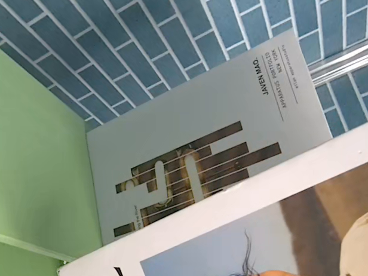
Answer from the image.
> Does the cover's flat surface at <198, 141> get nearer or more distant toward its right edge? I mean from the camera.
nearer
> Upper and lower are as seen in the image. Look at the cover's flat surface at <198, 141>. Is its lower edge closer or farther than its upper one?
closer
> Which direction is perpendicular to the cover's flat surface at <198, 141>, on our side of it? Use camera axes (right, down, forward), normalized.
(-0.26, -0.37, -0.89)
